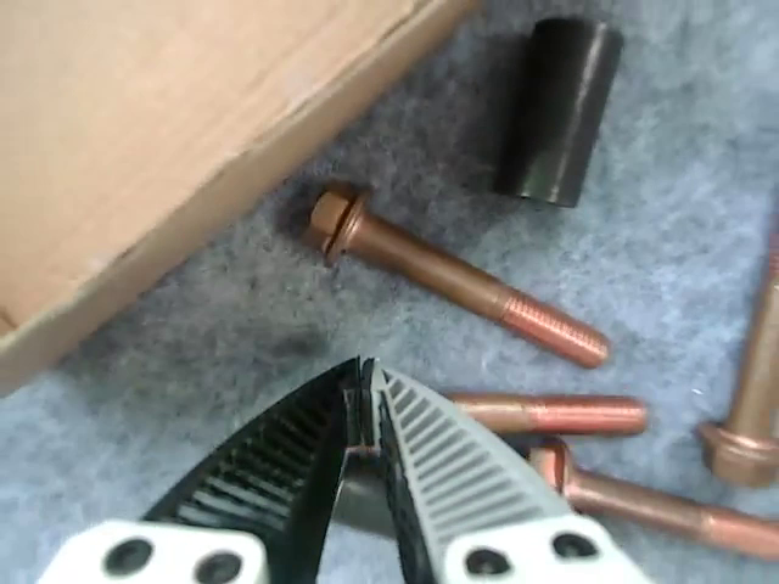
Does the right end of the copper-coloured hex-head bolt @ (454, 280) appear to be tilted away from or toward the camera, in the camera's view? Away
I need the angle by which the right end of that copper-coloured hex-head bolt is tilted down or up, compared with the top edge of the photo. 27° down
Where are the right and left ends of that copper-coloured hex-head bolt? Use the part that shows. (606, 357) and (313, 209)
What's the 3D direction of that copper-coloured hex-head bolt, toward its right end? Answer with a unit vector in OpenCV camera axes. (0.88, 0.43, 0.18)
